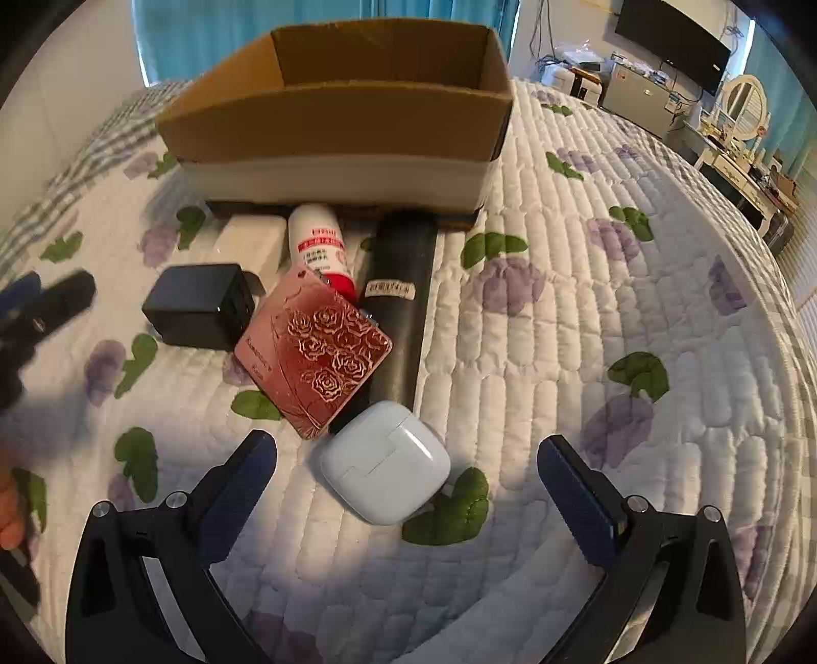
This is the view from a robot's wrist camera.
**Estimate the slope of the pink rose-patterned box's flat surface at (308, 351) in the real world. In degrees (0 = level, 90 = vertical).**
25°.

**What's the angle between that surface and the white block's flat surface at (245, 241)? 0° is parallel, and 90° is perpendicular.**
26°.

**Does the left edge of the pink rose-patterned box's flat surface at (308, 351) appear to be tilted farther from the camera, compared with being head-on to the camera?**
Yes.

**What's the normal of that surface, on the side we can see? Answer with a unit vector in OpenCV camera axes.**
(-0.19, -0.11, -0.98)

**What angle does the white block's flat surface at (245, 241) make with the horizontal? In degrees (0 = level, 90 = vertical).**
2°.

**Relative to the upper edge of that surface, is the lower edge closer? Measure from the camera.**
Yes.

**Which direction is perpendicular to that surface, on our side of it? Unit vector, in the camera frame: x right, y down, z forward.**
(0.10, -0.45, -0.89)

